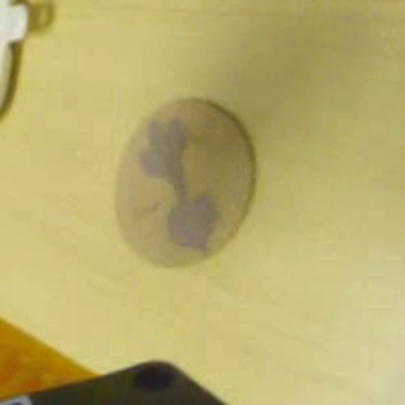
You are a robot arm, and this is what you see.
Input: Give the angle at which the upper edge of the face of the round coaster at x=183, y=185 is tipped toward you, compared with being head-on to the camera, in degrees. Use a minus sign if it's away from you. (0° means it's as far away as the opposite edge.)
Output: 0
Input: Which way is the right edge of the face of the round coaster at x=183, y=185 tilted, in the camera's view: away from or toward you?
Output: toward
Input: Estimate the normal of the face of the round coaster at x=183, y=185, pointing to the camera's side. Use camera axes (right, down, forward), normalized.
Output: [-0.57, 0.02, -0.82]
